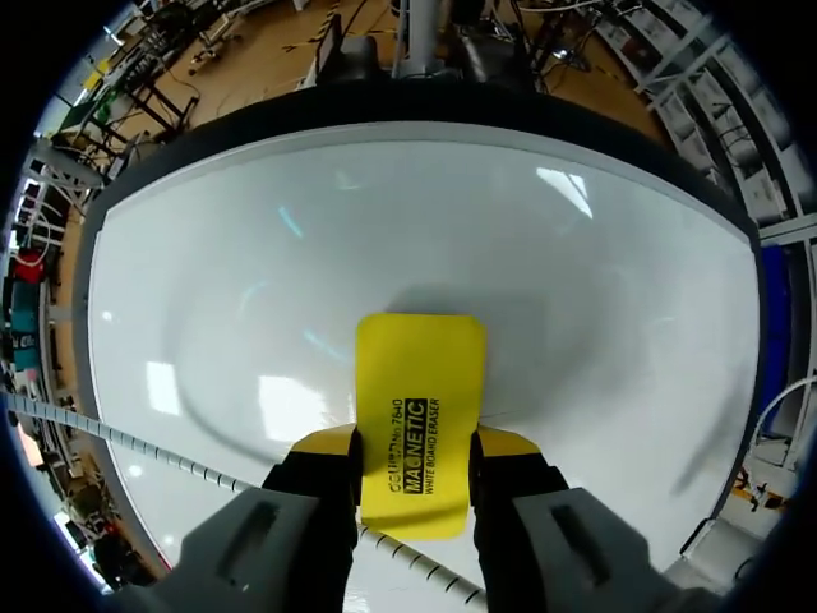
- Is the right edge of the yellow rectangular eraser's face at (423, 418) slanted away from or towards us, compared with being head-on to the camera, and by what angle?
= away by 3 degrees
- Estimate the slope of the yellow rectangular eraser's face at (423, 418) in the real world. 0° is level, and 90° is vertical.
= 3 degrees
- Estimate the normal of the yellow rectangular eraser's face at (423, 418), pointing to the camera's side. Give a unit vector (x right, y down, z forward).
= x=0.00, y=-0.11, z=-0.99
